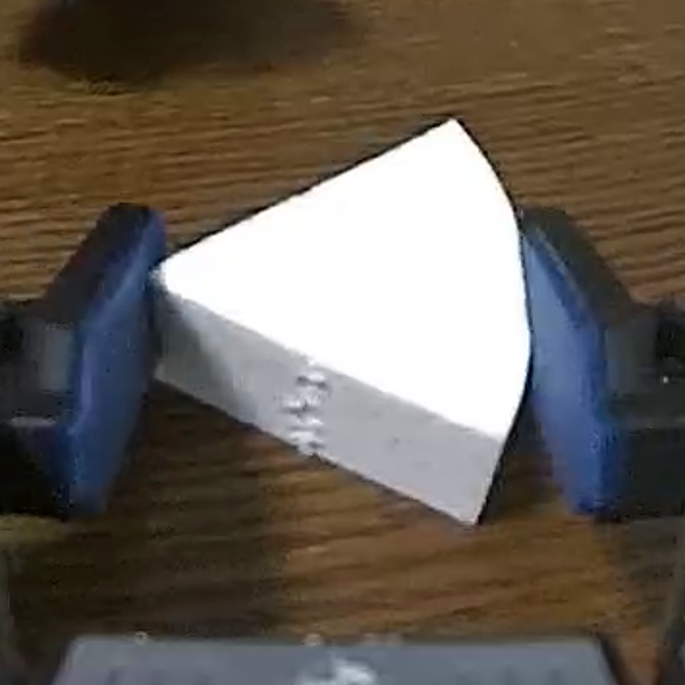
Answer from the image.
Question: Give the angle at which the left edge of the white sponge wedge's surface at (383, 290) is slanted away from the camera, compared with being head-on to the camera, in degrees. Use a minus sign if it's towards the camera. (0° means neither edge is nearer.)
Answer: -8

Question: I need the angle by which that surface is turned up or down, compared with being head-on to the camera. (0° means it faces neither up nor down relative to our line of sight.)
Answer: 36° up

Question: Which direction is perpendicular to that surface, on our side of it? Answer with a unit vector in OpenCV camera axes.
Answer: x=0.09, y=-0.56, z=-0.83

